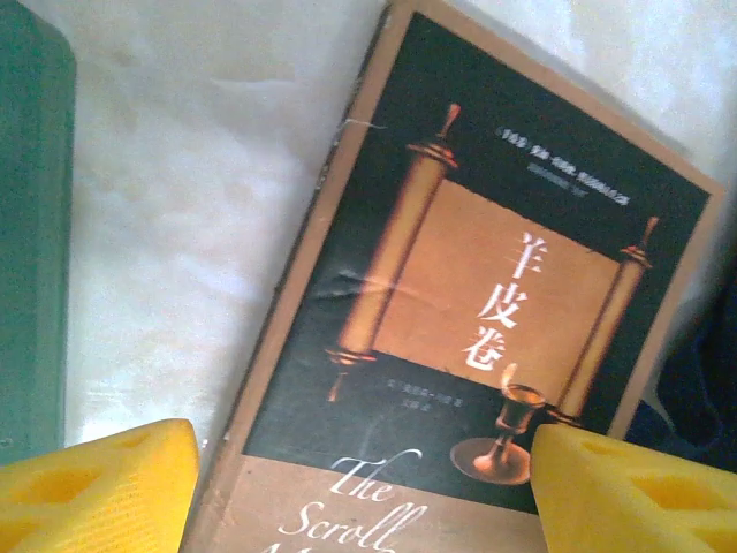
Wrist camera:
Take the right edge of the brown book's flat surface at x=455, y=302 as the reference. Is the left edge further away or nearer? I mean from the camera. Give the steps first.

Normal (right, down, forward): (0.30, 0.18, -0.94)
Result: nearer

